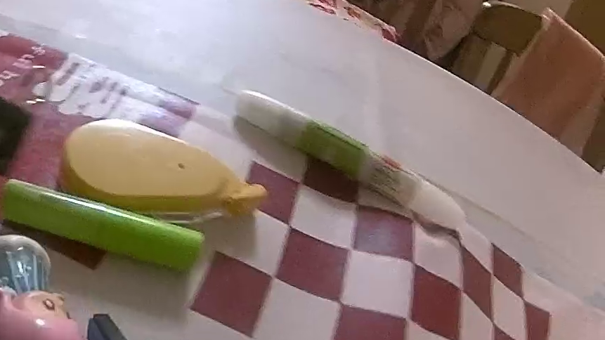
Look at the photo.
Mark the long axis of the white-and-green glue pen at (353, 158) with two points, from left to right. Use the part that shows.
(236, 99) and (464, 225)
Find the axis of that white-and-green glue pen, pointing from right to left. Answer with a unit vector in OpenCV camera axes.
[-0.89, -0.45, 0.07]
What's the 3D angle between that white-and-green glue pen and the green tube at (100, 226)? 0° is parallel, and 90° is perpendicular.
22°
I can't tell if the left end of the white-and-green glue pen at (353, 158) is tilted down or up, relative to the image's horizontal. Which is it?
up
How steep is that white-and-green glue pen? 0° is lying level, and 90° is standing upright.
4°
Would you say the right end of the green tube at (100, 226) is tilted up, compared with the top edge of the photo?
no
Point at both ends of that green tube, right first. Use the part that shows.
(198, 257) and (1, 195)
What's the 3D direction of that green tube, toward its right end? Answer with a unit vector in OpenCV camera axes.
[0.91, 0.30, 0.28]
